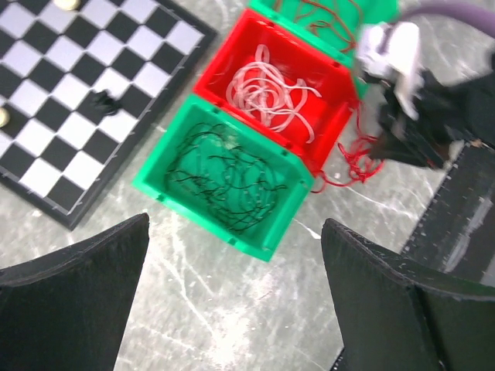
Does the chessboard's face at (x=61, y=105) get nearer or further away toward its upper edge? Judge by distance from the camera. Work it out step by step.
Normal (right, down, forward): [0.10, -0.08, -0.99]
Result: further away

